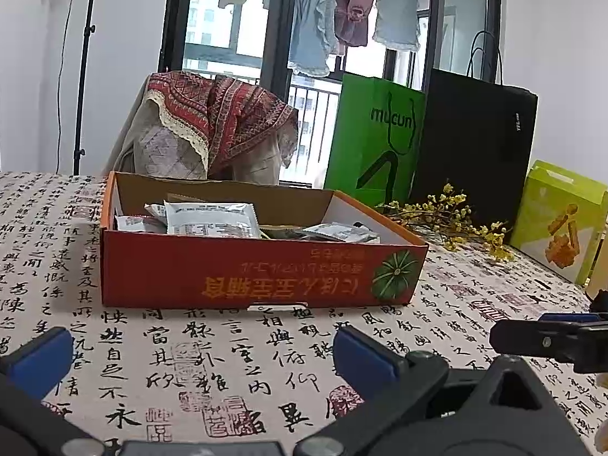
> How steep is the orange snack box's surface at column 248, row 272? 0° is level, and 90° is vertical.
88 deg
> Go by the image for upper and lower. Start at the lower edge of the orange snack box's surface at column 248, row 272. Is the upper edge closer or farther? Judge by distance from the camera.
closer
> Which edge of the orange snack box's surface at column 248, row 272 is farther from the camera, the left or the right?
right
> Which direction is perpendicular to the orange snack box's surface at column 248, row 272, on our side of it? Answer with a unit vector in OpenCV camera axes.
x=0.39, y=0.37, z=-0.84
